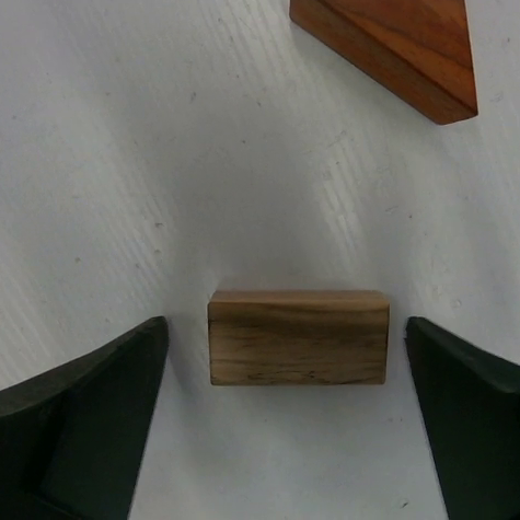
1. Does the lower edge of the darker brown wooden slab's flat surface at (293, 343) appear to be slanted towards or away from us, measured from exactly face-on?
away
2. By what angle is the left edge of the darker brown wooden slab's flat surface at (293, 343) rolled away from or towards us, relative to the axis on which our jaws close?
towards by 1 deg
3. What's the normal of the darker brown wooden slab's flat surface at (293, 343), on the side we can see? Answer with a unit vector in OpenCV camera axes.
[-0.06, 0.17, -0.98]
